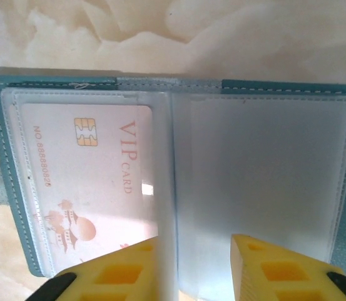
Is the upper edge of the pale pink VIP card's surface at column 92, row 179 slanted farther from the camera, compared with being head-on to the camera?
No.
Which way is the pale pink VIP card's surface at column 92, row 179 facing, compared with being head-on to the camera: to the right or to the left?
To the left.
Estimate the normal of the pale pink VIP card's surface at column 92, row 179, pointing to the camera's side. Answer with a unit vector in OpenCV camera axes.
(-0.21, 0.29, -0.93)
